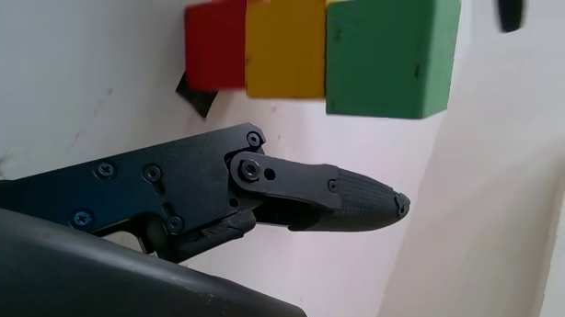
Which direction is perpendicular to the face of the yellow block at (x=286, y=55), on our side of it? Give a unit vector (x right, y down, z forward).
x=-0.55, y=0.17, z=-0.81
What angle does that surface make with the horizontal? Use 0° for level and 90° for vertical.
90°
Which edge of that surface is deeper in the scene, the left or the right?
Left
